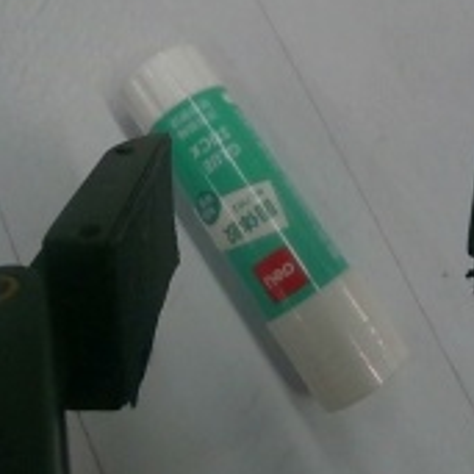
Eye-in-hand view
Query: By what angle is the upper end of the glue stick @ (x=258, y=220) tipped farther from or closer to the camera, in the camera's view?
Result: farther from the camera by 2°
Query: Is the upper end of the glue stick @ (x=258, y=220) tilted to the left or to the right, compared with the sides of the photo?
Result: to the left
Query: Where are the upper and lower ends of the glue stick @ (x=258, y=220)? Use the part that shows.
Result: (x=151, y=58) and (x=371, y=391)
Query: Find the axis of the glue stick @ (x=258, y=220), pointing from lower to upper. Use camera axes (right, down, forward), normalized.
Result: [-0.55, -0.83, 0.03]
